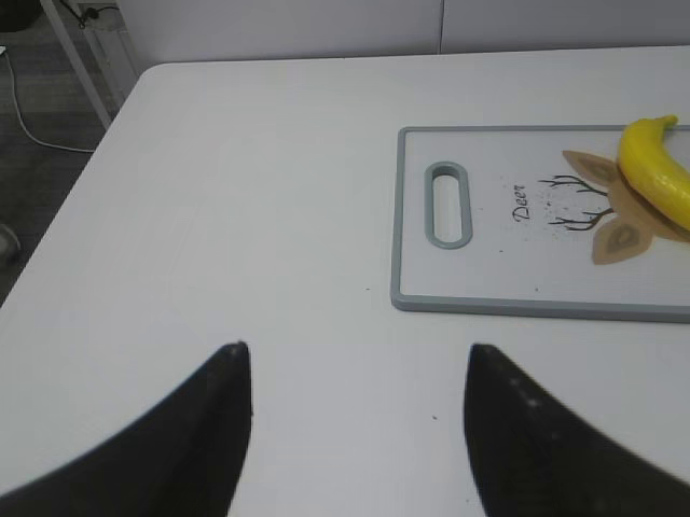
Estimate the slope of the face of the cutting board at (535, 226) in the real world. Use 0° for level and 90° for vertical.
0°.
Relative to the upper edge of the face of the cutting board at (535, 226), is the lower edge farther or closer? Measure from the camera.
Closer.
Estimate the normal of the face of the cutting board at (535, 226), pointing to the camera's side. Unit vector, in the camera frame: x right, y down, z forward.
(-0.08, -0.64, -0.76)
